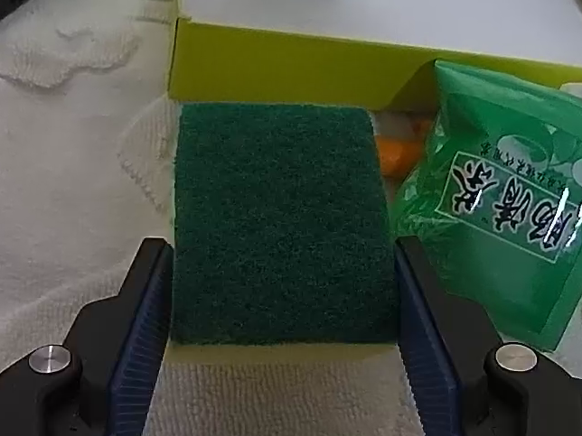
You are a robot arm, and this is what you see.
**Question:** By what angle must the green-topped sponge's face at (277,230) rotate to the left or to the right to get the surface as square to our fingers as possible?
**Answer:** Turn it 5° left.

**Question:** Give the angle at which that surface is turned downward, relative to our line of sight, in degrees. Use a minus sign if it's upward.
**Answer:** -14

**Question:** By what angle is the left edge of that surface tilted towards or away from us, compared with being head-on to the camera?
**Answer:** 5° towards.

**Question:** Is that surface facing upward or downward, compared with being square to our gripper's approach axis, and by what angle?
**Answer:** 42° up.

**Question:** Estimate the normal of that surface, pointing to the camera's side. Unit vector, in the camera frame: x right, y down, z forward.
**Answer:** x=0.10, y=-0.27, z=-0.96

